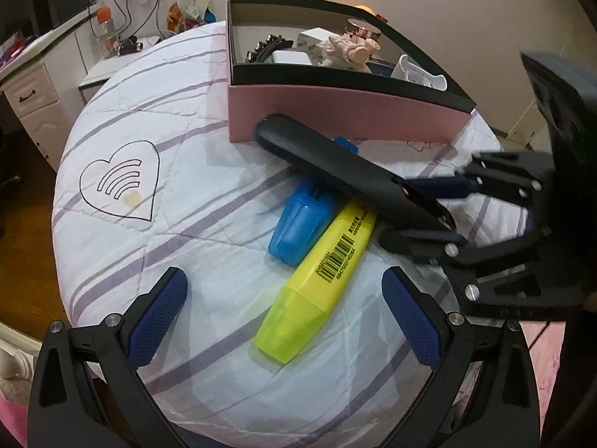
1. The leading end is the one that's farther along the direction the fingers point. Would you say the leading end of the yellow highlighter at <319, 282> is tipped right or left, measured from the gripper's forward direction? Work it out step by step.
Ends: upper <364, 206>; lower <267, 355>
Axis, lower to upper (right, down, forward): [0.53, -0.66, 0.53]
Fingers: [-0.07, -0.36, 0.93]
Result: right
